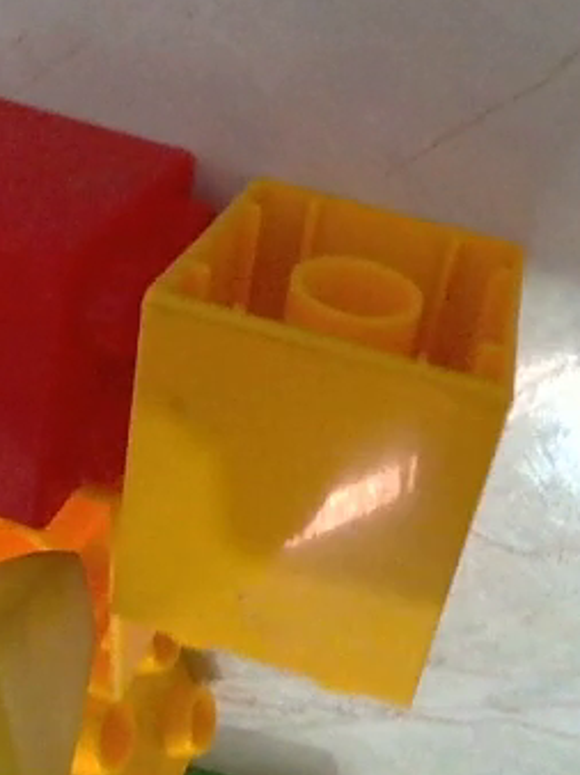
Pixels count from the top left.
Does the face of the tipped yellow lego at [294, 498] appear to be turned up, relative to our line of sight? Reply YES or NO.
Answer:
NO
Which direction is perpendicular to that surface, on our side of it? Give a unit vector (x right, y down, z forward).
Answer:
(-0.24, 0.53, -0.81)
